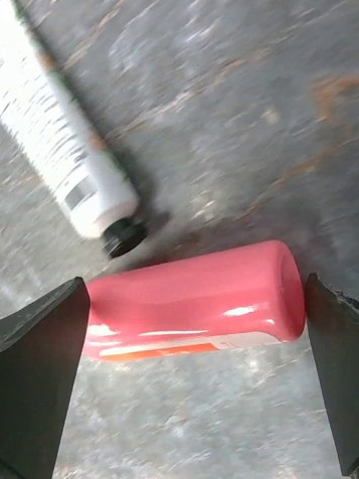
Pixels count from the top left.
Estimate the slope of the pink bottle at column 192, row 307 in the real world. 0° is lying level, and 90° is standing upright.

2°

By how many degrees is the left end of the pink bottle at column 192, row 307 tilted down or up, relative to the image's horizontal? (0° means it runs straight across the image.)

down by 9°

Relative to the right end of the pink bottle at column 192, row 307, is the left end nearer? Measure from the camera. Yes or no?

no

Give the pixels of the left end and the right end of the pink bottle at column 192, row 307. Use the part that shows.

column 79, row 324 and column 303, row 290

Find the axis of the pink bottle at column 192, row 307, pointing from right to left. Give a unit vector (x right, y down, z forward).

[-0.87, 0.20, 0.44]

